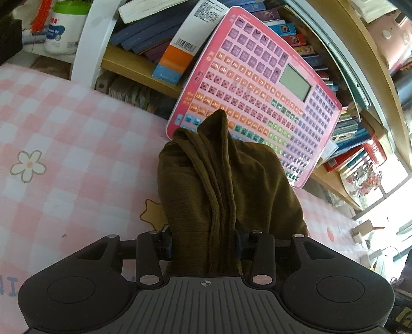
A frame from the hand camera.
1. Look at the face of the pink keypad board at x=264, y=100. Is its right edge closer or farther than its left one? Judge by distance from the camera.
Farther
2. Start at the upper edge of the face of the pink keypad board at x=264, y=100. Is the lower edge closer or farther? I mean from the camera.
Farther
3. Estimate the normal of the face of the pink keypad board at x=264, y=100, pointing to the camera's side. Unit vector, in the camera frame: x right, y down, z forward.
x=0.32, y=0.42, z=-0.85
